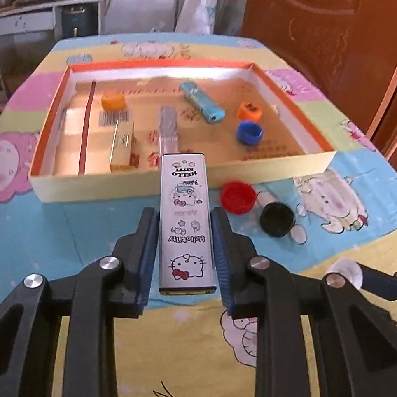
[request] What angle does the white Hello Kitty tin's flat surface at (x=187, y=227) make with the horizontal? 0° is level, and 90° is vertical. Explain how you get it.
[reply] Normal (right, down, forward): x=0.08, y=-0.50, z=-0.86
Up: x=0.15, y=-0.61, z=-0.78
Result: 9 degrees
